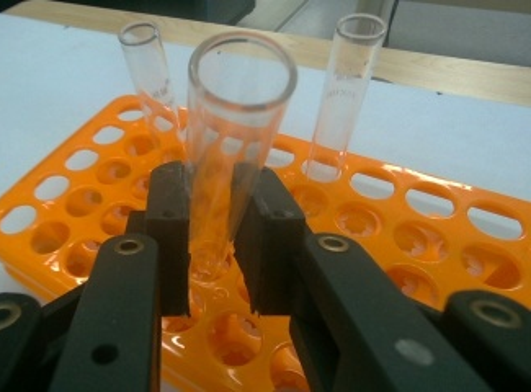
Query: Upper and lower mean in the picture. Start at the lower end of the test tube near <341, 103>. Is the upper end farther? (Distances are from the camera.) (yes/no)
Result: no
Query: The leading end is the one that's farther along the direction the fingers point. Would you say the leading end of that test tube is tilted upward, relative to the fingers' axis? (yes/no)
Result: no
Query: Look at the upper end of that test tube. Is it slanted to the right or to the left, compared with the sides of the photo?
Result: right
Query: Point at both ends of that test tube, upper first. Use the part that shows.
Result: <364, 13> and <320, 181>
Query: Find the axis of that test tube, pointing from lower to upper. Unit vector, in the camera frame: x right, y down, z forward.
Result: x=0.03, y=-0.55, z=-0.84
